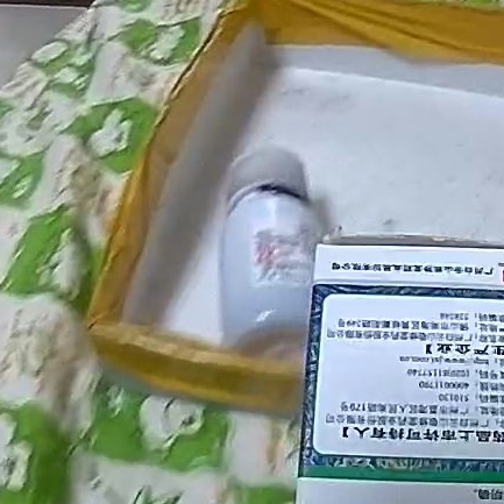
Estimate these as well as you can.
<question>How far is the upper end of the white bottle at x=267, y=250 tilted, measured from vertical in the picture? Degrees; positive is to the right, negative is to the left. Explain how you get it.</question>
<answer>Ends: upper x=276, y=147; lower x=261, y=354
Result: 4</answer>
